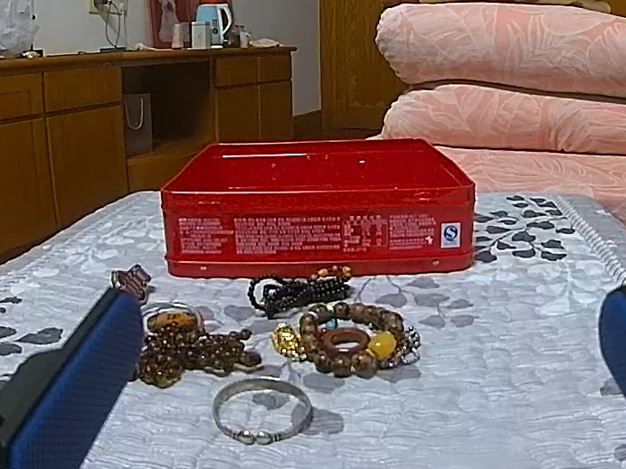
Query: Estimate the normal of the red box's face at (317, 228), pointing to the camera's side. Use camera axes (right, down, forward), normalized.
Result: x=-0.01, y=0.31, z=-0.95
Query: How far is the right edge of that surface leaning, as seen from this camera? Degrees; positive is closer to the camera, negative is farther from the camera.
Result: 0
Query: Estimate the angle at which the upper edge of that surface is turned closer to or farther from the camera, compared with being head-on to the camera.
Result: Closer by 17°
